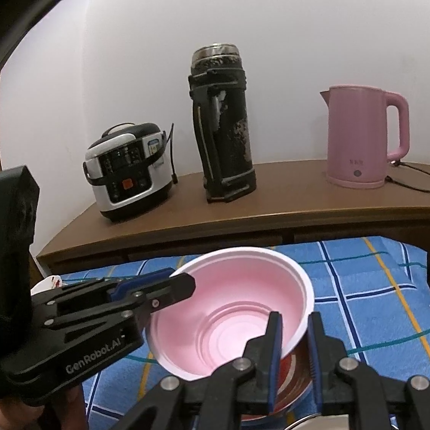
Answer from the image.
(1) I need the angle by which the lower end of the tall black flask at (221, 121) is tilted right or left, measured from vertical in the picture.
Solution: right by 6°
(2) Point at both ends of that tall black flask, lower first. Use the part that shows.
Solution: (232, 200) and (215, 44)
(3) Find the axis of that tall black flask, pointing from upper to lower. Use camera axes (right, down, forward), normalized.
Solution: [0.21, 0.90, 0.39]
